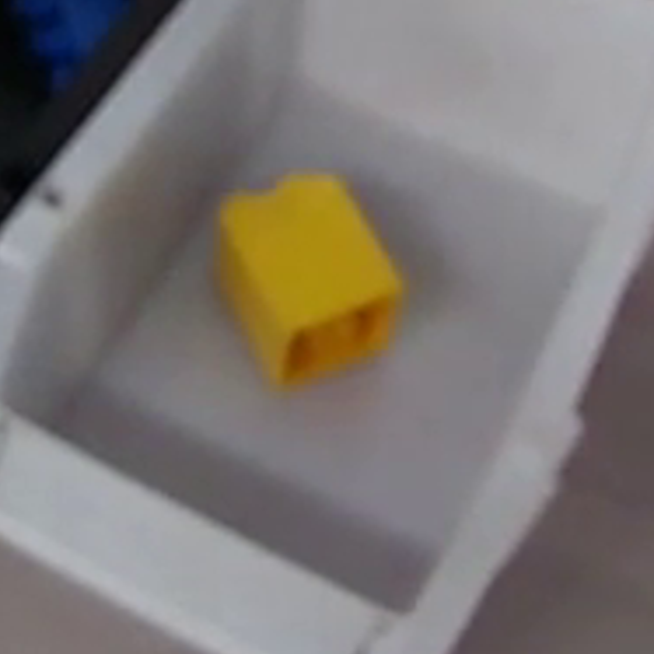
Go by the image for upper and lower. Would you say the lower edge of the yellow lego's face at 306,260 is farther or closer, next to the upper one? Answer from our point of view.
closer

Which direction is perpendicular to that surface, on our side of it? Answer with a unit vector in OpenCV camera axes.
[0.12, -0.50, -0.86]

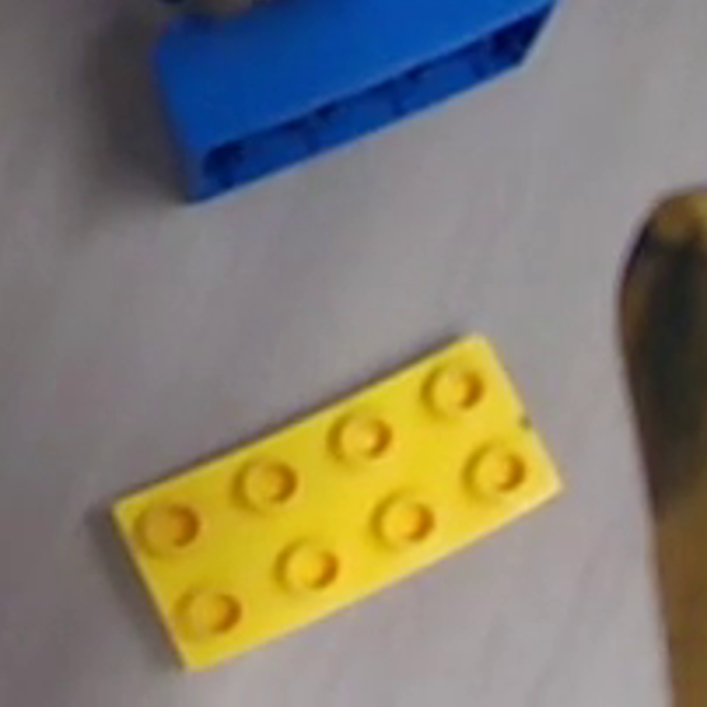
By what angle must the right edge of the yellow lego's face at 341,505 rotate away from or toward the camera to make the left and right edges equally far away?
turn it toward the camera by 4°

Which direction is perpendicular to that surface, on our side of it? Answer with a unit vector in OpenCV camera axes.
[0.07, -0.14, -0.99]

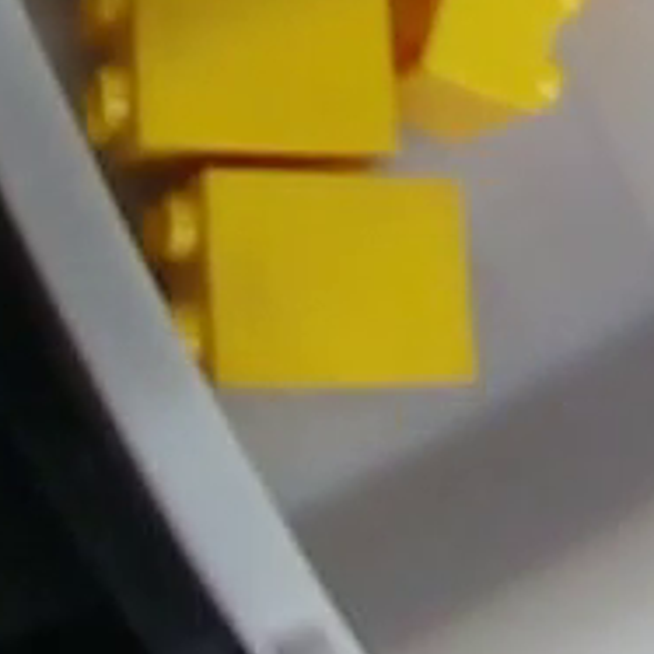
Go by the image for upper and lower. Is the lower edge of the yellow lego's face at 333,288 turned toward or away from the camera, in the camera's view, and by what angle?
toward the camera by 1°

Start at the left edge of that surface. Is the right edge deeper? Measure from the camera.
yes

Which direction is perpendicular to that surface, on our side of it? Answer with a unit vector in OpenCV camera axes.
[0.31, 0.00, -0.95]

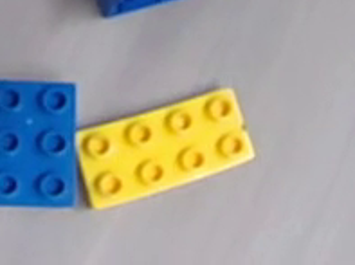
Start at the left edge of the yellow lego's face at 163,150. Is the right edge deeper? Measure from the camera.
yes

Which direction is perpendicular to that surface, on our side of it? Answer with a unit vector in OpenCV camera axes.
[0.27, -0.10, -0.96]

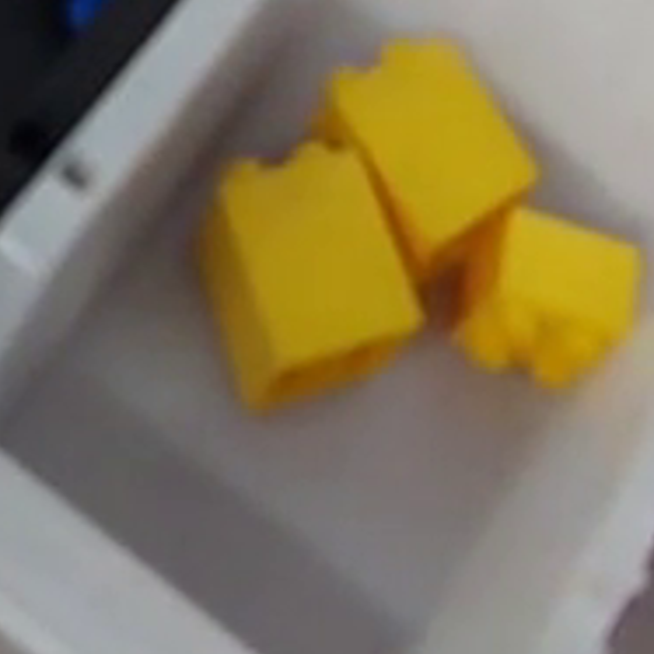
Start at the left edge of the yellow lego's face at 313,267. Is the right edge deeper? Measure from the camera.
yes

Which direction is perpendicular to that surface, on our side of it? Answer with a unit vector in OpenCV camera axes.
[0.23, -0.27, -0.93]

